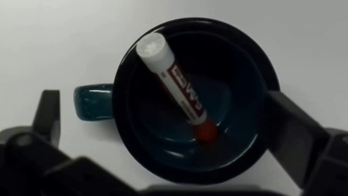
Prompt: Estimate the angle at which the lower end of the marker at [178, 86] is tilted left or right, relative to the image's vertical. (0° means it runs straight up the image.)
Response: 33 degrees right

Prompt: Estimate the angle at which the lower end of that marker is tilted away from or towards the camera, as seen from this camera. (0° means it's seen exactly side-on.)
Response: 53 degrees away

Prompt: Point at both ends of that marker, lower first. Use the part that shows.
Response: [213, 140] and [144, 35]

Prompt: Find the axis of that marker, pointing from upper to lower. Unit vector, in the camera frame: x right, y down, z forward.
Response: [0.35, 0.51, 0.79]

